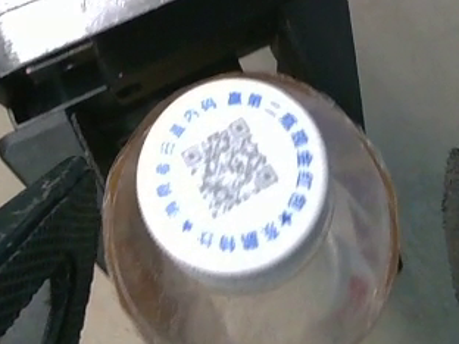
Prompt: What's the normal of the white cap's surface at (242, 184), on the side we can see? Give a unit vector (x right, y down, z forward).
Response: (-0.08, -0.23, -0.97)

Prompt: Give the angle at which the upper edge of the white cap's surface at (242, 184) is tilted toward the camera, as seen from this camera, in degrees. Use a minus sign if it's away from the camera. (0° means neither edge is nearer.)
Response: -12

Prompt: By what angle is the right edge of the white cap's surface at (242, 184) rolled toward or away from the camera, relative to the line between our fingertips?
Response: 0 degrees.

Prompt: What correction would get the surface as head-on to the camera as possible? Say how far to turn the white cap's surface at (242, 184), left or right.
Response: Turn it right by 3 degrees.

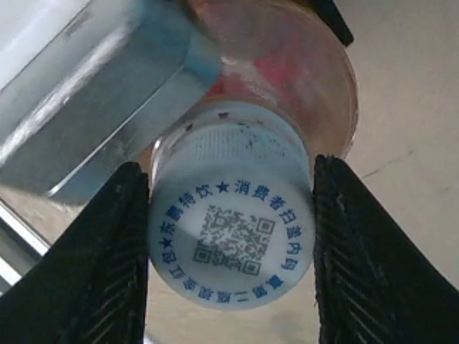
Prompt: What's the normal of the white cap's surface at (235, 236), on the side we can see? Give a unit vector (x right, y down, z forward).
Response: (0.06, 0.47, -0.88)

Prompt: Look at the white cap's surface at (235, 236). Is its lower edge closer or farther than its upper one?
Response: Farther.

